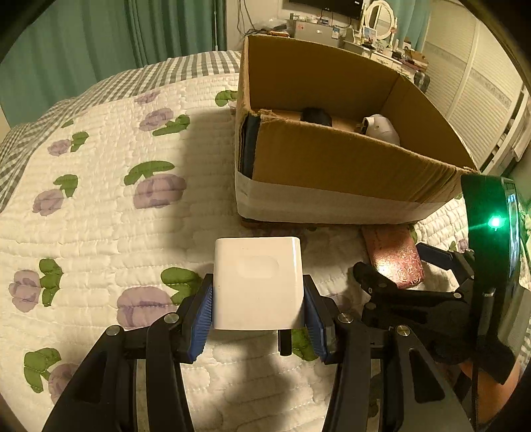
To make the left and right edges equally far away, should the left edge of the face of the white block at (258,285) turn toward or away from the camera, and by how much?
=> turn it 2° toward the camera
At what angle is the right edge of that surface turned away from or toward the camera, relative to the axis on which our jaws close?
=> 3° toward the camera
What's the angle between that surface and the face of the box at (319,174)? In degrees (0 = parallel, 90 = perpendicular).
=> 86°
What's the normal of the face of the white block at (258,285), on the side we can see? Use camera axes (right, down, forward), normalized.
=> [0.00, -0.44, -0.90]
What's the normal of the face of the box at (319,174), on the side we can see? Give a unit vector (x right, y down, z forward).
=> [0.03, 0.86, -0.50]
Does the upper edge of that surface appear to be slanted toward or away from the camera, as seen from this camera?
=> toward the camera
